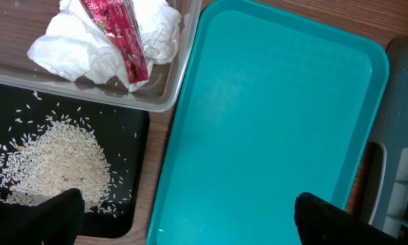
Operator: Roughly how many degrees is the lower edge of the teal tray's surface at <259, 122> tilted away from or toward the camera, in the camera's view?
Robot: Away by 8 degrees.
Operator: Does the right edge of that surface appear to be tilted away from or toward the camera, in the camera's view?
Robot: Away.
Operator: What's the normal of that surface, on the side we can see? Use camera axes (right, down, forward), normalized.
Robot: (0.18, 0.12, -0.97)
